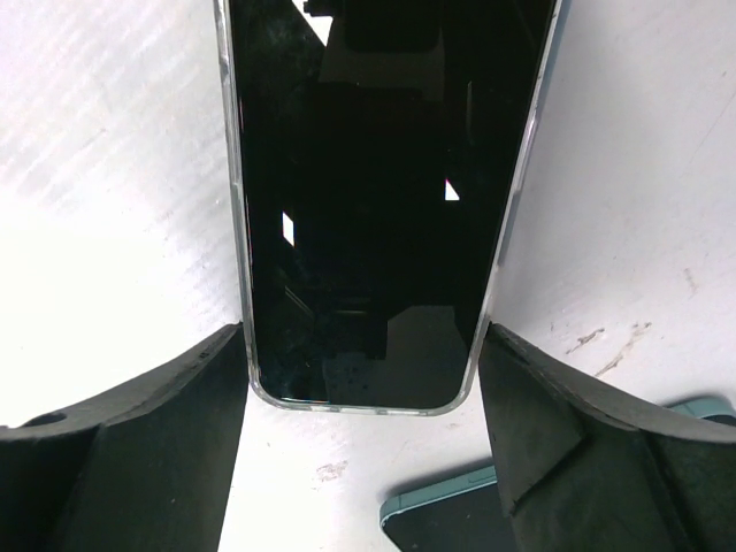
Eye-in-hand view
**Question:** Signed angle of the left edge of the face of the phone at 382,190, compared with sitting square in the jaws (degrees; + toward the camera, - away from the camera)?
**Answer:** -1

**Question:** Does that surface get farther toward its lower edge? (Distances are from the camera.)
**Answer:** yep

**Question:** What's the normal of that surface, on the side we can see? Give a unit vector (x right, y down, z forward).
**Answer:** (-0.02, 0.49, -0.87)

